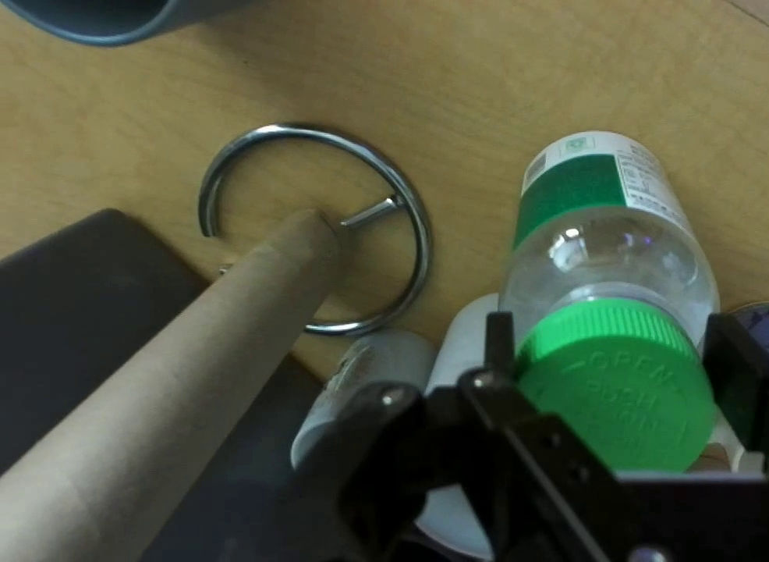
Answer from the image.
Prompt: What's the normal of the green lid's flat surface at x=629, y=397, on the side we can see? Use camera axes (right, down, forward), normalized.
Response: x=-0.24, y=0.37, z=-0.90

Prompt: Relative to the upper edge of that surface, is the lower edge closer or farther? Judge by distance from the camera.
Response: farther

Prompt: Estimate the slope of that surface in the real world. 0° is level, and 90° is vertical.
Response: 7 deg

